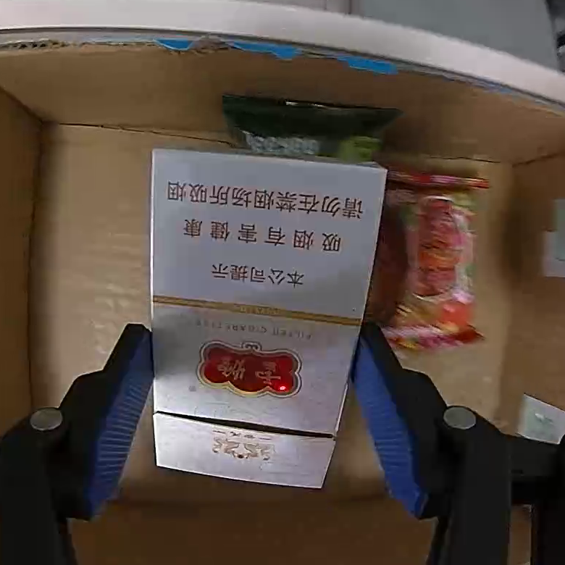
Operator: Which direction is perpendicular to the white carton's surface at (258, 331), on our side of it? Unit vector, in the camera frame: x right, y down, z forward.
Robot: (-0.11, 0.40, -0.91)
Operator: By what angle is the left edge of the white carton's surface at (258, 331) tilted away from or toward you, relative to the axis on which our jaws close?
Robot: 11° away
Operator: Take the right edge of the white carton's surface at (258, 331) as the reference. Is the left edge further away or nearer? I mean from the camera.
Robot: further away
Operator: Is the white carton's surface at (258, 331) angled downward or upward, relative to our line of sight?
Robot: down
